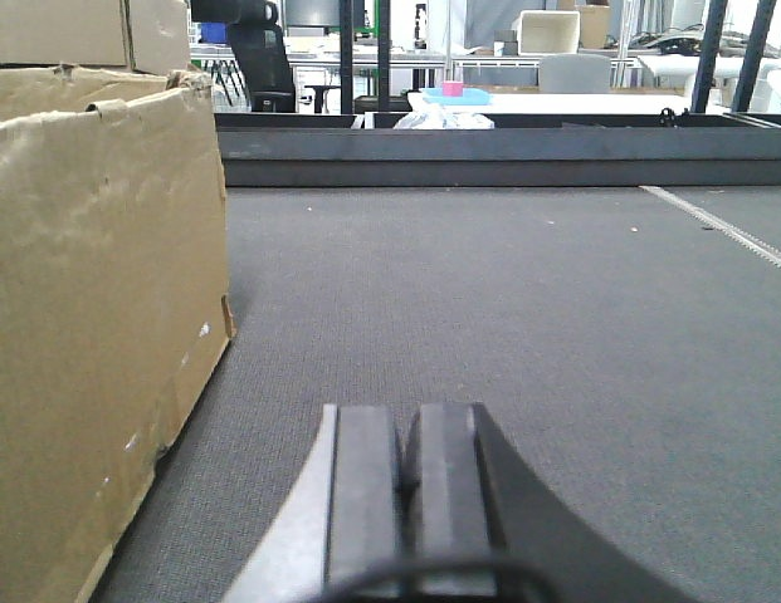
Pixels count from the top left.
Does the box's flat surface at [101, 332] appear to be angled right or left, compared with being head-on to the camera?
right
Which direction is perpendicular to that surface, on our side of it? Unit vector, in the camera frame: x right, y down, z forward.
x=1.00, y=0.04, z=0.00
